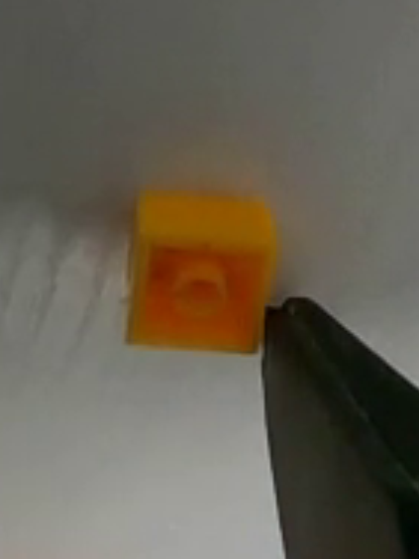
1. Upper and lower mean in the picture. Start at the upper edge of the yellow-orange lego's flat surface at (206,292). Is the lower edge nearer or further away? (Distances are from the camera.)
further away
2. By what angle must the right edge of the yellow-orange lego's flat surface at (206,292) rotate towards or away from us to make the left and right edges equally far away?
turn it towards us by 6 degrees
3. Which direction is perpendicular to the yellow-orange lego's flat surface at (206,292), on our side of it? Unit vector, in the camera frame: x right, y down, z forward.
x=0.09, y=0.46, z=-0.89
